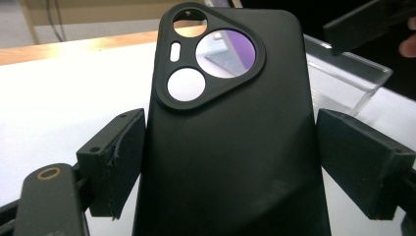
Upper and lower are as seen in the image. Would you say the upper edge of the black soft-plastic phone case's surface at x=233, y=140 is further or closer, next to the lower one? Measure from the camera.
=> further
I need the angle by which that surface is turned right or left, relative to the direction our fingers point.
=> 0°
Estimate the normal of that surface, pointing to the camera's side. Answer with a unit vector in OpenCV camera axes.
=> x=0.00, y=-0.31, z=-0.95
